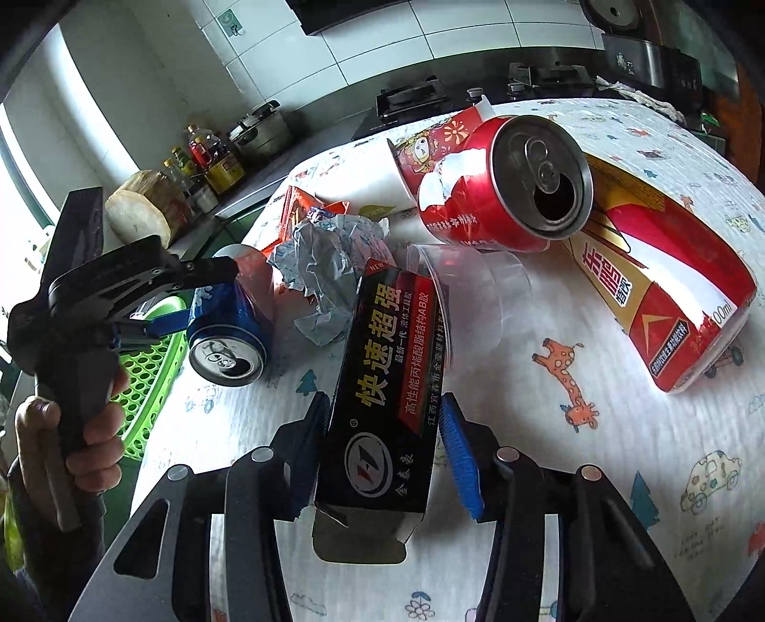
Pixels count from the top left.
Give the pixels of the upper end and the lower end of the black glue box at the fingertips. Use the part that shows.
<406, 264> and <360, 566>

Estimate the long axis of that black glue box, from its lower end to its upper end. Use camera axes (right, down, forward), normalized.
x=0.15, y=-0.86, z=0.49

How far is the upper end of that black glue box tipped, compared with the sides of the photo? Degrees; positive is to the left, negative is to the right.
-9

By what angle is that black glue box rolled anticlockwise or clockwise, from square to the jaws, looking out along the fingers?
11 deg clockwise

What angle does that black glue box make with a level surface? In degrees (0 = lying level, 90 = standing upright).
8 deg

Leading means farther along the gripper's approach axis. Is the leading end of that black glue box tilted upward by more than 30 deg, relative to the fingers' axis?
yes

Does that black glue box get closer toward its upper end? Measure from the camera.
no

